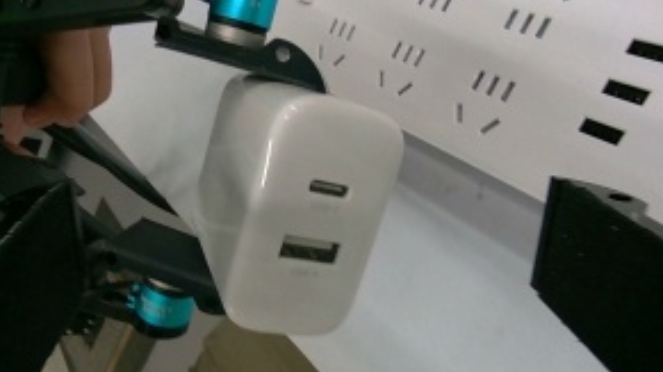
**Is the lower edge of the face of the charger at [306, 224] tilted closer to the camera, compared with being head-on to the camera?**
No.

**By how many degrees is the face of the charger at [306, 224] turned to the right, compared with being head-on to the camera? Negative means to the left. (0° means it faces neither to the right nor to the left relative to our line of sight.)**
16

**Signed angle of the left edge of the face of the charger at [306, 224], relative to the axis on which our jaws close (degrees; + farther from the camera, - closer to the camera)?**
-9

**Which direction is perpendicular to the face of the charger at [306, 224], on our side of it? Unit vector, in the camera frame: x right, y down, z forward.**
x=0.31, y=0.30, z=-0.90

